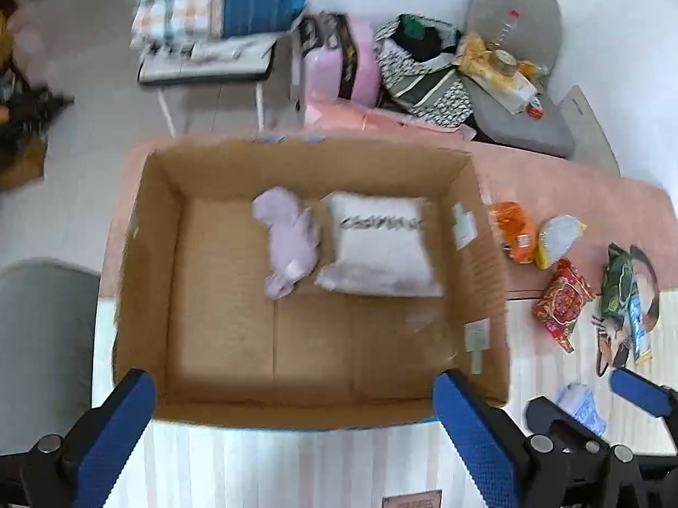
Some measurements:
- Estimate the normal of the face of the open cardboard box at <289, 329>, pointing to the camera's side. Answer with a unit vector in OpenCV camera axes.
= [0.12, -0.33, -0.94]
